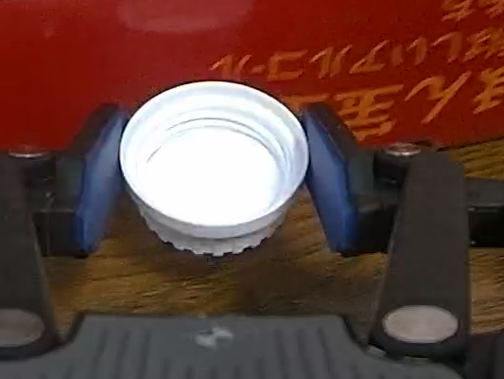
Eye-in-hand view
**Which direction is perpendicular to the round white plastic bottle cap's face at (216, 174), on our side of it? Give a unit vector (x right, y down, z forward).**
(0.02, -0.51, -0.86)

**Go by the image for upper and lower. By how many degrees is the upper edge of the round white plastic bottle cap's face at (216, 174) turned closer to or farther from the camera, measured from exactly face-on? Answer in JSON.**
{"direction": "farther", "degrees": 32}

